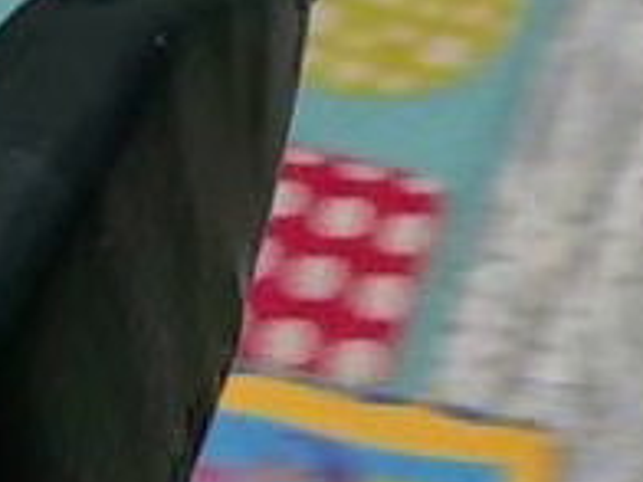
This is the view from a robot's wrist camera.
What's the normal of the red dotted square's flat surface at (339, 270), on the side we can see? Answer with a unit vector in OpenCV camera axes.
(-0.01, -0.57, -0.82)

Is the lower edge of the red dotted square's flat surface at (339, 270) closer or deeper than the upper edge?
closer

